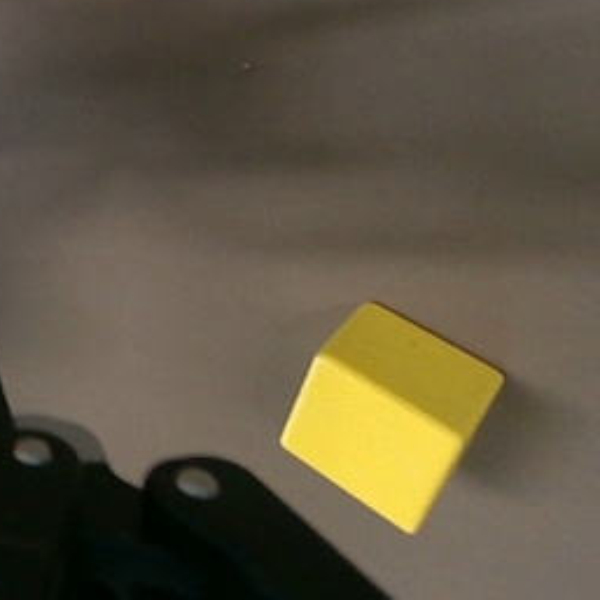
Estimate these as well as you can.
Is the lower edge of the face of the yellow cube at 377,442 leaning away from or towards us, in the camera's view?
Away from us
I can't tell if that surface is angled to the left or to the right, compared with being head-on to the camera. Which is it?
To the left
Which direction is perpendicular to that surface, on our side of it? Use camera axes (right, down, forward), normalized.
(-0.43, 0.37, -0.82)
